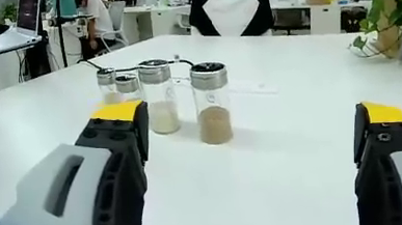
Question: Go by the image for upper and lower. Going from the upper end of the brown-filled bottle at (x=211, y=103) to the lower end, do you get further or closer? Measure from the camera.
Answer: further

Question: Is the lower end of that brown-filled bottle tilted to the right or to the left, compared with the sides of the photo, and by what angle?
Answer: 10° to the right

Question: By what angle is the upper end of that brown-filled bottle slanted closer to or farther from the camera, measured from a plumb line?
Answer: 2° closer to the camera

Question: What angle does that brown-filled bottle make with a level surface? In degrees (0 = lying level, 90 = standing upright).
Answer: 88°

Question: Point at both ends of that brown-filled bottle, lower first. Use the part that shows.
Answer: (x=219, y=144) and (x=205, y=62)

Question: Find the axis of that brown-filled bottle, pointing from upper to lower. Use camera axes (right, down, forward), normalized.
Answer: [0.15, 0.84, 0.52]

